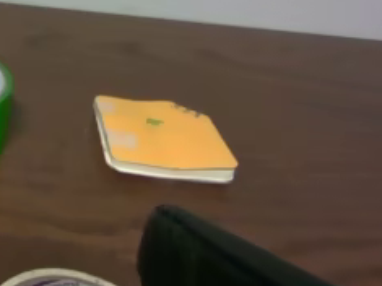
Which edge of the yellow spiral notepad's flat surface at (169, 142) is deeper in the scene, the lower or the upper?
upper
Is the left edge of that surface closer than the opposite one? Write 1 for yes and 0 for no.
1
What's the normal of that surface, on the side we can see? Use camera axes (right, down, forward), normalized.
[0.23, -0.79, -0.57]
